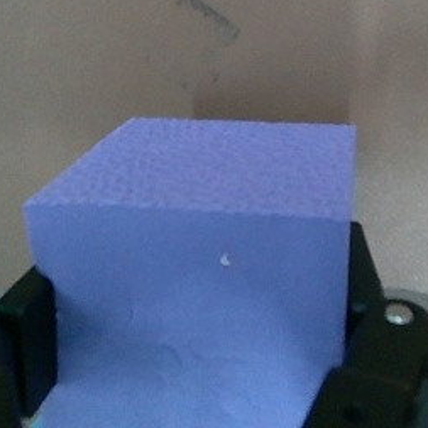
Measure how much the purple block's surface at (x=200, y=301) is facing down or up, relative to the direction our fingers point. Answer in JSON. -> {"direction": "down", "degrees": 5}
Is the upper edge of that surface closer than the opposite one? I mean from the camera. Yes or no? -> Yes.
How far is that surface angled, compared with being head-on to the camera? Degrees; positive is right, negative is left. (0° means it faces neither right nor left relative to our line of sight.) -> -15
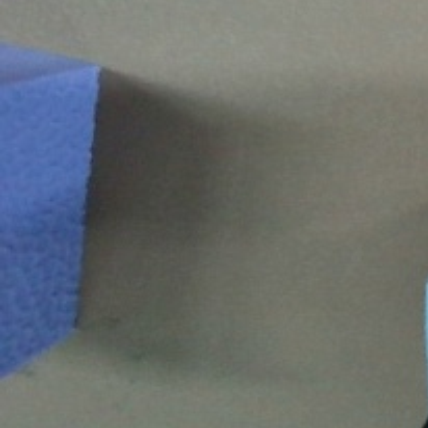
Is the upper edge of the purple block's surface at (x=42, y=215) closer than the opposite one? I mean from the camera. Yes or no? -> Yes.
